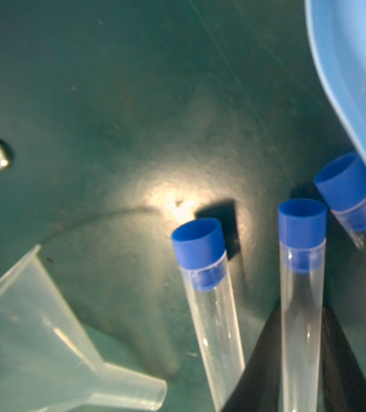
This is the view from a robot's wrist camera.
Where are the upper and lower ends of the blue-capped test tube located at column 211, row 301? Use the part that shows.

column 194, row 219 and column 232, row 402

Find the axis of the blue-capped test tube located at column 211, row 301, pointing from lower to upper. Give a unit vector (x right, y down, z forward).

x=-0.20, y=-0.89, z=-0.40

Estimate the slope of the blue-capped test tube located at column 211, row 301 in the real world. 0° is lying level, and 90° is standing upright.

6°

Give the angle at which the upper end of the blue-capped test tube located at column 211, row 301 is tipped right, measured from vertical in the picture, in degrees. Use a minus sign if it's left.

-12

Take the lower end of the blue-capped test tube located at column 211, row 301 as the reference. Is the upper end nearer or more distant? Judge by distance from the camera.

Nearer

